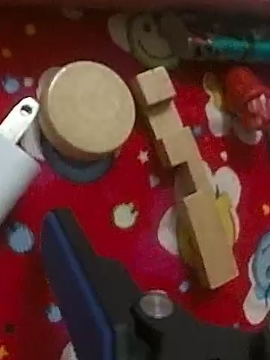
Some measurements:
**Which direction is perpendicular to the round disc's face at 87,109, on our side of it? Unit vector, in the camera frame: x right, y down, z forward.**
x=0.46, y=-0.20, z=-0.86

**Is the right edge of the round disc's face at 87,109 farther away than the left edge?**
Yes

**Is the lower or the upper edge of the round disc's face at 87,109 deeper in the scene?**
The upper edge

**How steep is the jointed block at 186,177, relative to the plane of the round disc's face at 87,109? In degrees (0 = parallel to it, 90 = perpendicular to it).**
0°

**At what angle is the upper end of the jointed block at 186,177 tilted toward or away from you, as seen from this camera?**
0°

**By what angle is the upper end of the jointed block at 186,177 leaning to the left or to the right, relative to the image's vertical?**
18° to the left

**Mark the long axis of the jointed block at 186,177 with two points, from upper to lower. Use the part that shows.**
147,70 and 217,287

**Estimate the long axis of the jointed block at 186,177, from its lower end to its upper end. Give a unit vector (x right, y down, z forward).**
x=-0.33, y=-0.94, z=0.03

